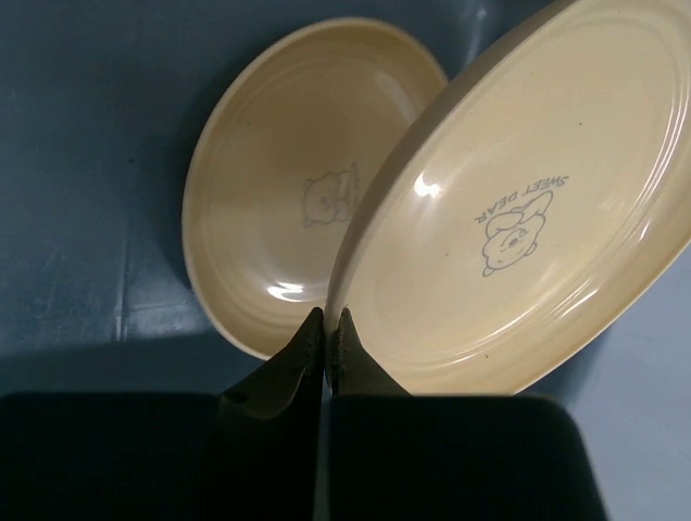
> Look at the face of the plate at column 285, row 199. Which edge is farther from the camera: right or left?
right
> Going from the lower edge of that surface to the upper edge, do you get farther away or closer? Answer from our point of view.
closer
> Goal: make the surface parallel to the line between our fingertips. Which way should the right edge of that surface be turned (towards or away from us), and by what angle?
turn it towards us by 40 deg
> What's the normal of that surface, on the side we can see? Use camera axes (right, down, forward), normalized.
(0.64, 0.36, -0.68)
